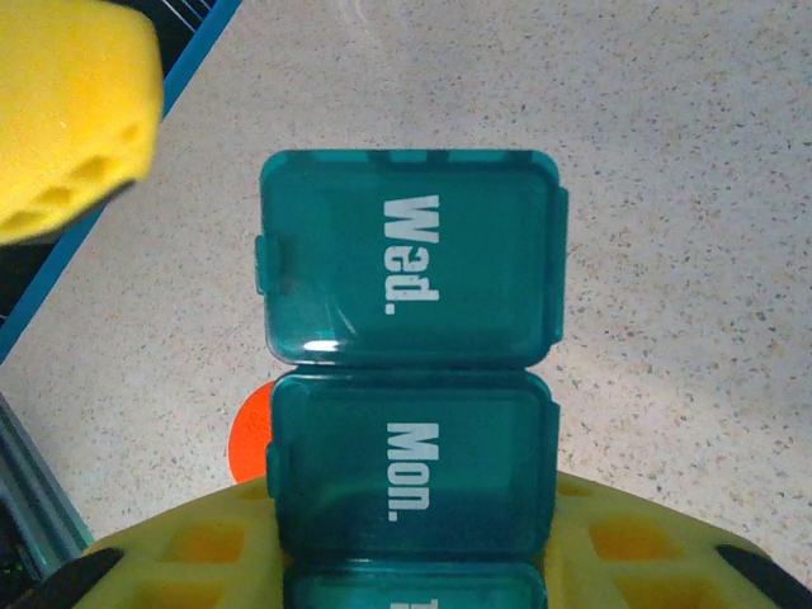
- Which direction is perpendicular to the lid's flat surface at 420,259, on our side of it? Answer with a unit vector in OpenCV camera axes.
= x=0.01, y=0.12, z=-0.99
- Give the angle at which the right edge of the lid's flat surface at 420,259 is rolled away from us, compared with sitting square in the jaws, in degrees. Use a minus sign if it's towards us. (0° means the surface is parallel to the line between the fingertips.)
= 1
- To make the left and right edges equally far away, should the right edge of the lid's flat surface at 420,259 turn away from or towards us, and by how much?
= Turn it towards us by 2 degrees
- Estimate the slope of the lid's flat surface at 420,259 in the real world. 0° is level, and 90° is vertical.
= 40 degrees
